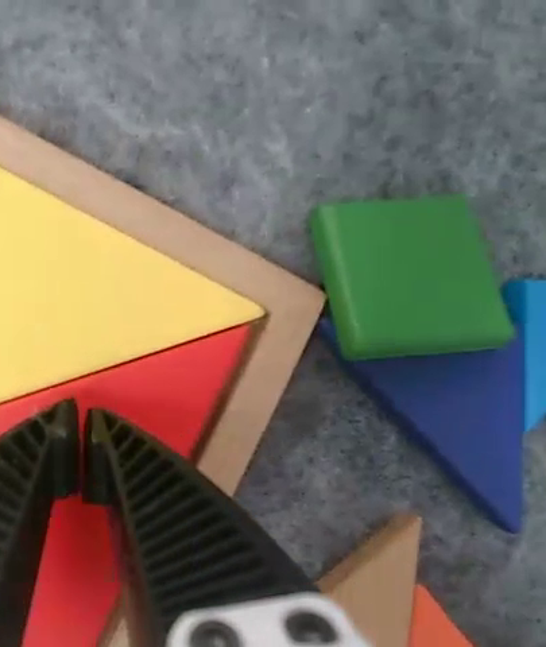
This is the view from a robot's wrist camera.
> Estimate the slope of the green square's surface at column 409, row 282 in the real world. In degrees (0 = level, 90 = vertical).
16°.
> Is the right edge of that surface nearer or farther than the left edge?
Farther.
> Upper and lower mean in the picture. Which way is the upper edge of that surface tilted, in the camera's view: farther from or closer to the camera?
Farther.
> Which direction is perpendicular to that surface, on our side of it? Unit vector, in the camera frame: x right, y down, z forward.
(0.29, -0.32, -0.90)
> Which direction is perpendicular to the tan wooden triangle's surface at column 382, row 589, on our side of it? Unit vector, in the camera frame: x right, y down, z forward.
(0.30, 0.00, -0.96)
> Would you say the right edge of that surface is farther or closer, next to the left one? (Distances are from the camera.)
Farther.
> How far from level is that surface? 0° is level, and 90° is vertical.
4°.
